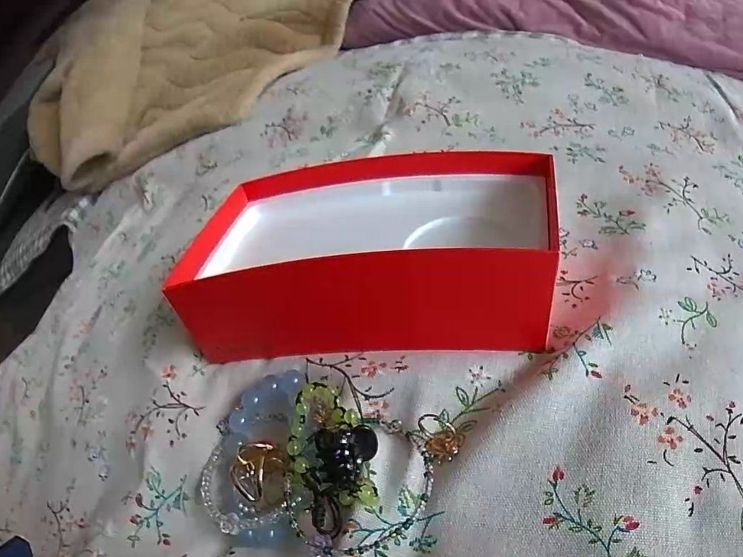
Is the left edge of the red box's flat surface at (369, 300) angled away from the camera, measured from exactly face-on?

yes

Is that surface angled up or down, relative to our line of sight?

down

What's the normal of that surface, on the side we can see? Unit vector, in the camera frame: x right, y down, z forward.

x=-0.22, y=0.63, z=-0.74

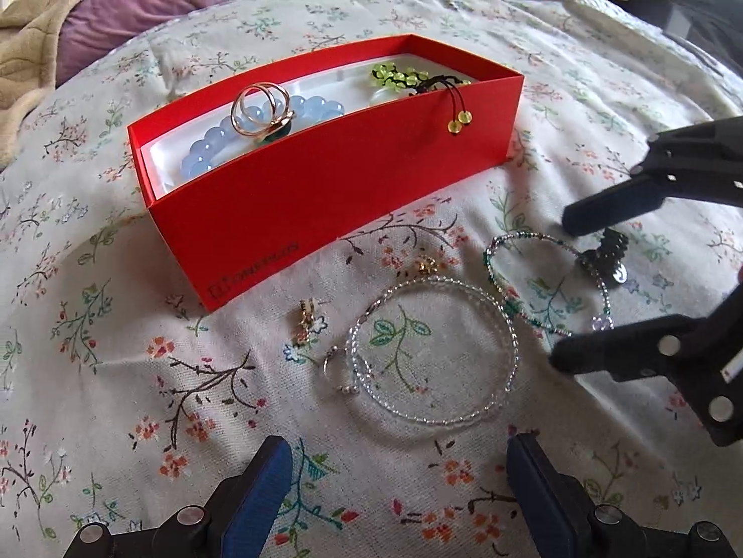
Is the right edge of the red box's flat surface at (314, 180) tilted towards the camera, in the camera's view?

no

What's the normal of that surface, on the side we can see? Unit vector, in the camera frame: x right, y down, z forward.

x=0.57, y=0.61, z=-0.55

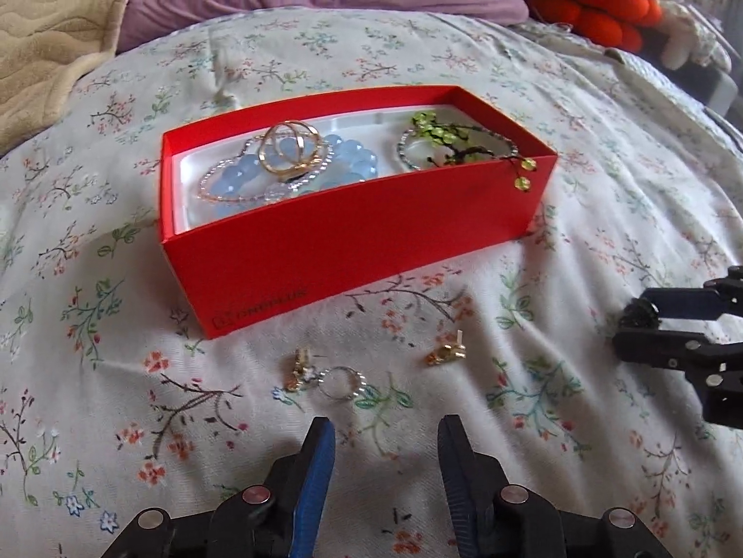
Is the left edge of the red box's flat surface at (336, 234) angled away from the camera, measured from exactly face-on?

no

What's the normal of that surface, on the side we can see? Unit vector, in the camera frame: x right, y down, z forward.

x=0.42, y=0.69, z=-0.59

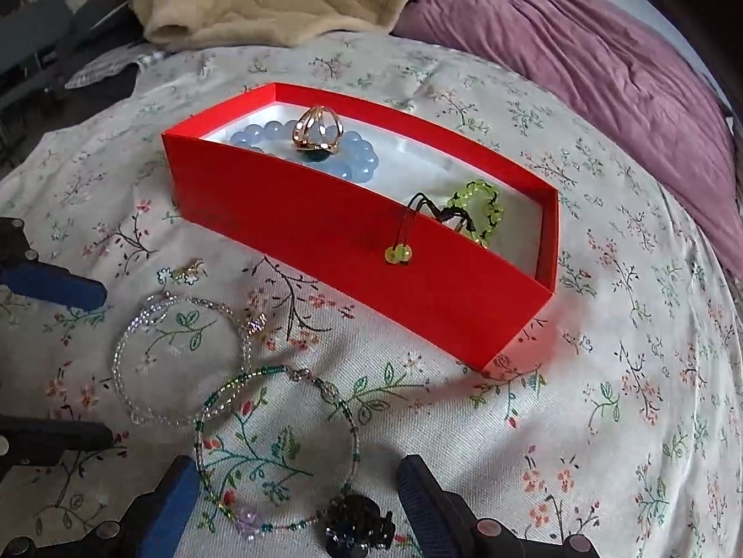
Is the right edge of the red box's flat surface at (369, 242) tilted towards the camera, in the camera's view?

yes

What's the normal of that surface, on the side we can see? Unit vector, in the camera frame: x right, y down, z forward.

x=-0.44, y=0.58, z=-0.68

